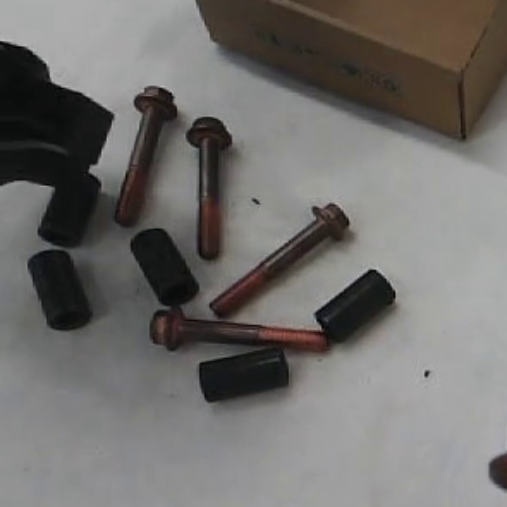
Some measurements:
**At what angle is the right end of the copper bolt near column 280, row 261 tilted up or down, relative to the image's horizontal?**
39 degrees up

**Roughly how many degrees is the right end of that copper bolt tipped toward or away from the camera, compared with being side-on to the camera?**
6 degrees away

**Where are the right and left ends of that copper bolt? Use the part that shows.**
column 342, row 211 and column 215, row 313

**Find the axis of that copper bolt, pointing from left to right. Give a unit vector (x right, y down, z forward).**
(0.76, -0.64, 0.08)

